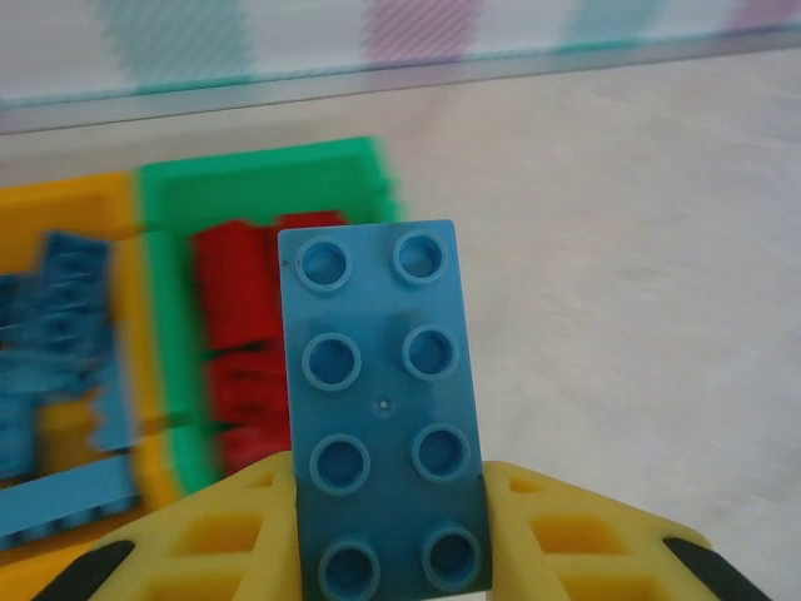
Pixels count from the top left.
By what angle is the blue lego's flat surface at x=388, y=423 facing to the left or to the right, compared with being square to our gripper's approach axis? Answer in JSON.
{"direction": "right", "degrees": 6}

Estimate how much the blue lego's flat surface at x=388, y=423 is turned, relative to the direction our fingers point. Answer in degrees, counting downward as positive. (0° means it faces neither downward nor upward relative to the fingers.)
-36

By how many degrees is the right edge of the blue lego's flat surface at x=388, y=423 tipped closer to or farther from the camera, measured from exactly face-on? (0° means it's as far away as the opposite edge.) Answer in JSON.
{"direction": "farther", "degrees": 4}

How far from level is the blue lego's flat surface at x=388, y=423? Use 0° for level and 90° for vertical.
13°

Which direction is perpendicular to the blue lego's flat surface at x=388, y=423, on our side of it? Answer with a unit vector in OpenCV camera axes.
x=0.09, y=-0.17, z=-0.98

